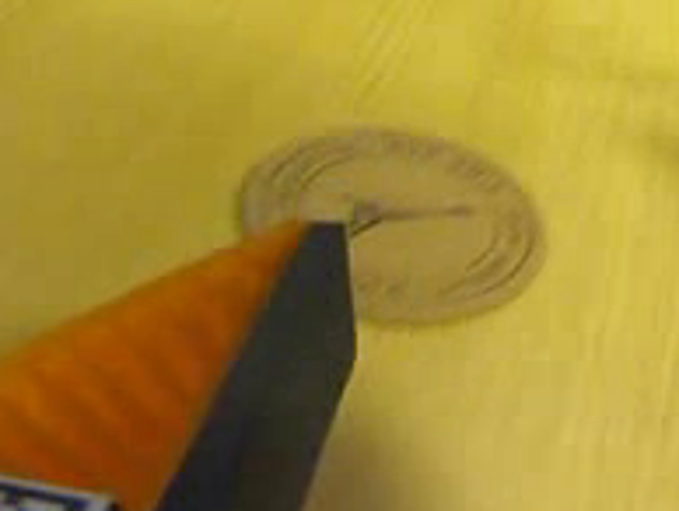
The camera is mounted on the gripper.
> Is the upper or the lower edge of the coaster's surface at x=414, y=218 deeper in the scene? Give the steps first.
Normal (right, down, forward): (0.10, -0.65, -0.75)
Result: The upper edge.
